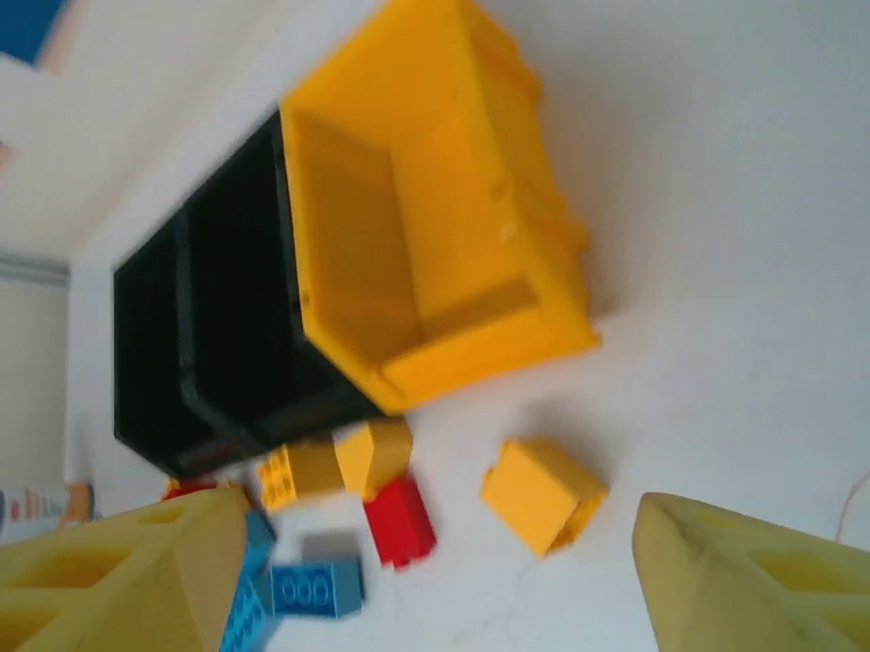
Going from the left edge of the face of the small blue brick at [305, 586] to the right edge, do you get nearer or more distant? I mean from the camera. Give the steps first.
Normal (right, down, forward): x=-0.63, y=-0.08, z=-0.77
Result: nearer
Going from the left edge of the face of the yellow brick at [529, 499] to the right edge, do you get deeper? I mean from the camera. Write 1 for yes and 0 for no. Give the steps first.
Normal (right, down, forward): x=-0.64, y=-0.10, z=-0.76
Result: 0
